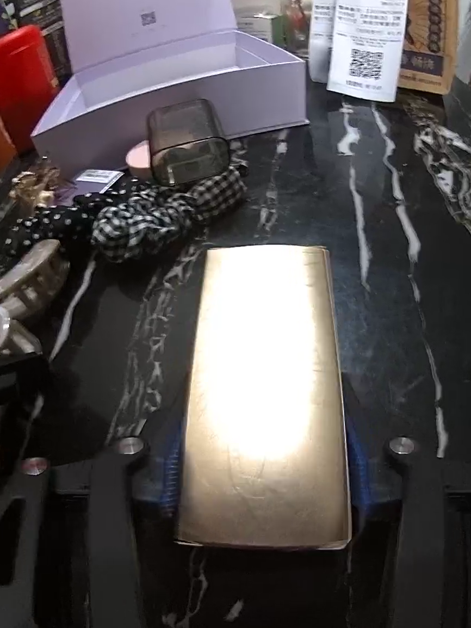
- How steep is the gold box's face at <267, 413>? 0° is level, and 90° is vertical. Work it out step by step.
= Normal (right, down, forward): [-0.14, -0.54, -0.83]
Up: [-0.14, -0.53, -0.83]
Result: 0°
